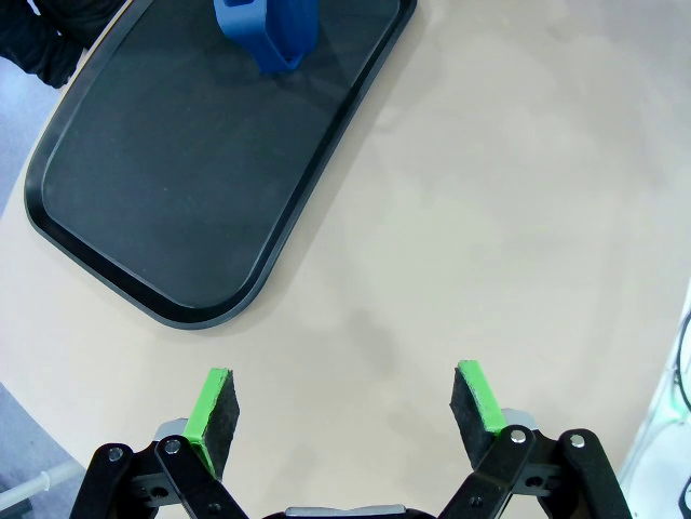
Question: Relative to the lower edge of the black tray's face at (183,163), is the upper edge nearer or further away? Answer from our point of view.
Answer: Further away.

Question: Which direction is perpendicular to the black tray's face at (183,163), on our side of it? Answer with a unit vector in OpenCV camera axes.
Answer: (-0.06, -0.13, -0.99)

